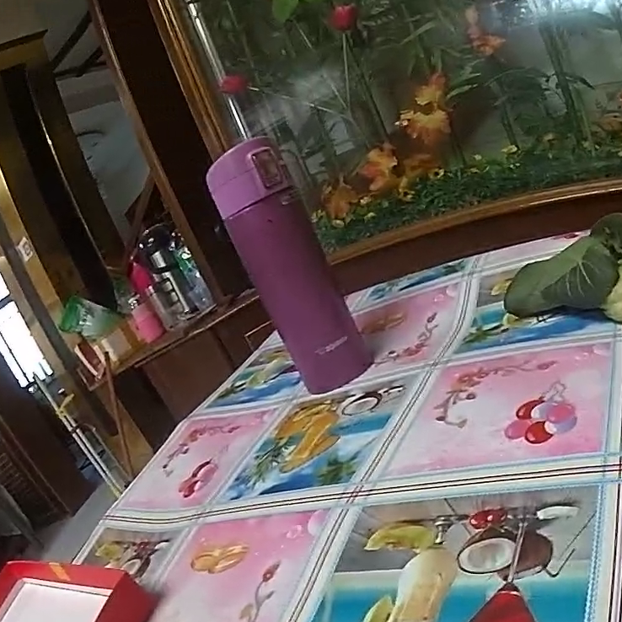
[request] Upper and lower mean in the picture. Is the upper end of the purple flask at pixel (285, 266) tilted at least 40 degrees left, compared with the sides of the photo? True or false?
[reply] False.
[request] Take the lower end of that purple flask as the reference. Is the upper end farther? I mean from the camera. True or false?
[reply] False.
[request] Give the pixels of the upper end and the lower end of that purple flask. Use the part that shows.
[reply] (230, 149) and (344, 385)
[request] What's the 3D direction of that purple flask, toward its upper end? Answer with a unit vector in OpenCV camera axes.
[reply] (-0.44, -0.87, -0.23)
